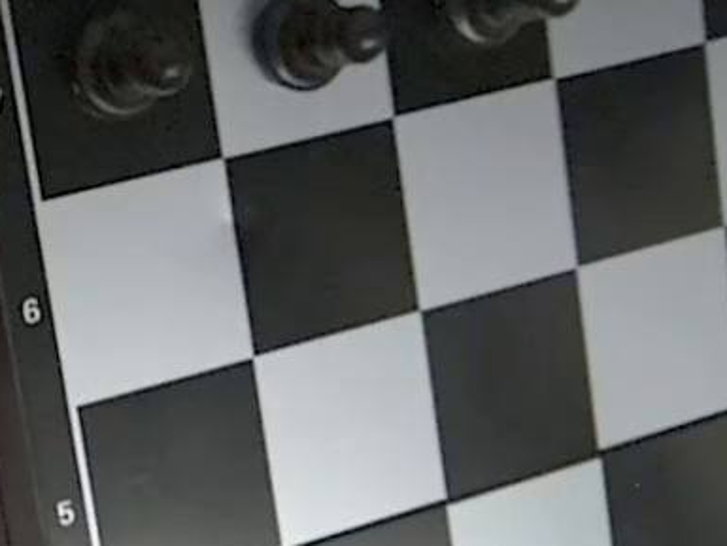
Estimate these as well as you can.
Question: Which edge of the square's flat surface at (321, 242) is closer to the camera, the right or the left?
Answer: Left

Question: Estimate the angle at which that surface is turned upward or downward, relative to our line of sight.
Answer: 7 degrees down

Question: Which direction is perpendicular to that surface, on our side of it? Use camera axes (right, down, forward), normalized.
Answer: (0.51, 0.13, -0.85)

